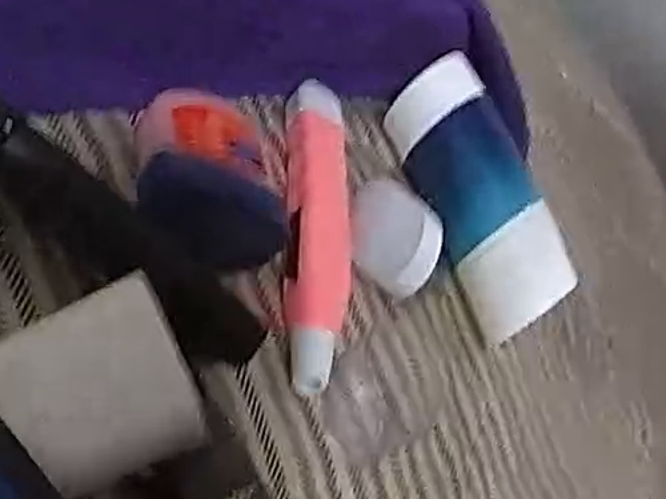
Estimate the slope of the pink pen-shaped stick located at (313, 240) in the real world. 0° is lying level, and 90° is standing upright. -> 2 degrees
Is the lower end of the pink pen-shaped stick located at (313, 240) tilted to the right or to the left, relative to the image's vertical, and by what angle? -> To the left by 1 degree
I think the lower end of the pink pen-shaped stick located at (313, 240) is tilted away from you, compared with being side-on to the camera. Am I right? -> No
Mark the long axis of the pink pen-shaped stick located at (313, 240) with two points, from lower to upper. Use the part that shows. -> (303, 397) and (308, 83)
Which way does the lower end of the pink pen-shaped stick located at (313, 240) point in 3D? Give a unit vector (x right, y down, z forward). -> x=0.01, y=0.79, z=-0.62
